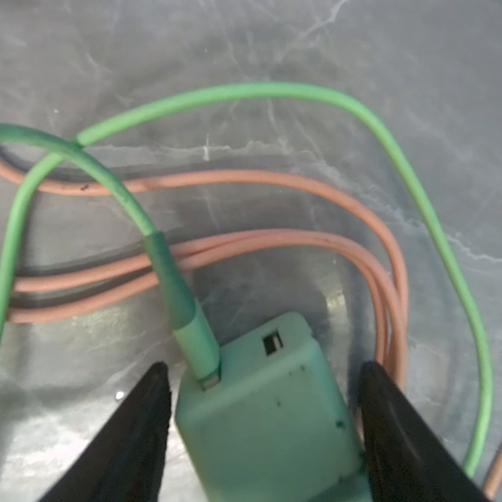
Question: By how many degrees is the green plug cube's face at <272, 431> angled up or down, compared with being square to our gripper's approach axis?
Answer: 26° up

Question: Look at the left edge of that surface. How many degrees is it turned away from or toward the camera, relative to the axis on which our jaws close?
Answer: 5° toward

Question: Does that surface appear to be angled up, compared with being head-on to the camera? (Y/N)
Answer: N

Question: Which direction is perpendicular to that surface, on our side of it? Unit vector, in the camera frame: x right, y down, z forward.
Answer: x=0.07, y=0.19, z=-0.98

